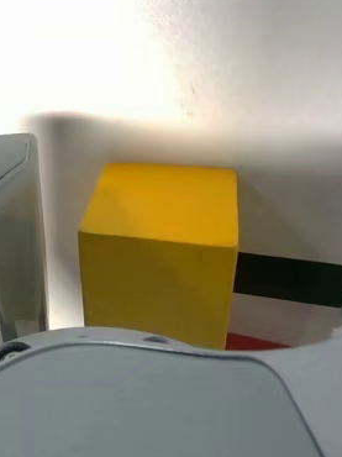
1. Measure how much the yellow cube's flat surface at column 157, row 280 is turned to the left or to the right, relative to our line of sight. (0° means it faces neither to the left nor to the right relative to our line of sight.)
Left by 8 degrees.
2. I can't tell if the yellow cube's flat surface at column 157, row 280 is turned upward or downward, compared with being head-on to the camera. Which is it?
Down.
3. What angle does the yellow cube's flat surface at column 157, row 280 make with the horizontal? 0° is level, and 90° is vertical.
2 degrees.
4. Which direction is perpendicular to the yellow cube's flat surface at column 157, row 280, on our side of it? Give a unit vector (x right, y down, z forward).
[-0.07, 0.56, -0.83]
